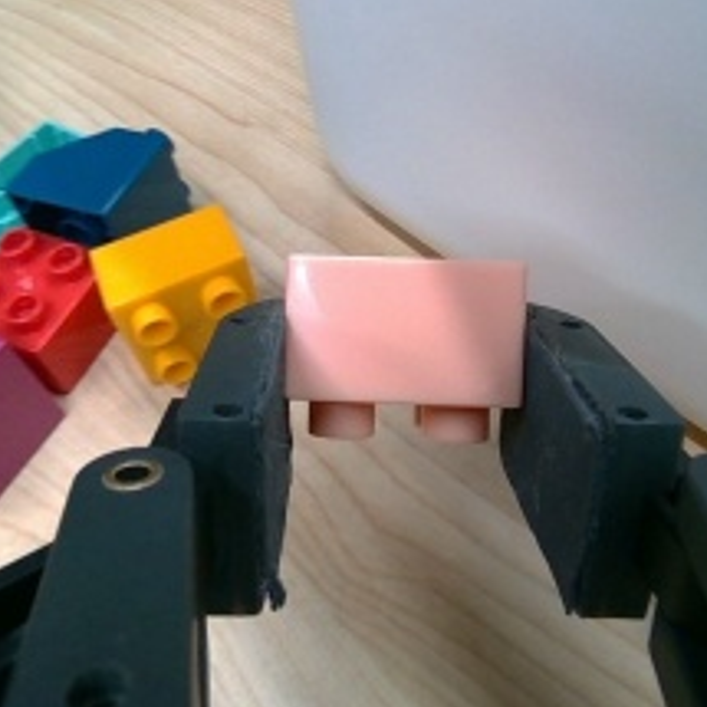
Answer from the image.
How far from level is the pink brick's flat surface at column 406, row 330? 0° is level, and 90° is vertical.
35 degrees
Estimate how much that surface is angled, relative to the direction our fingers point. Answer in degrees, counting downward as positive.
-18
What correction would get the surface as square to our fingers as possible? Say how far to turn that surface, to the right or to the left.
turn it right by 5 degrees
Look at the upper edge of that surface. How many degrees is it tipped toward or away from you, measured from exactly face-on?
0 degrees
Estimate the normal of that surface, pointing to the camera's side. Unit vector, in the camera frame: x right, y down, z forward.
x=-0.05, y=0.03, z=-1.00
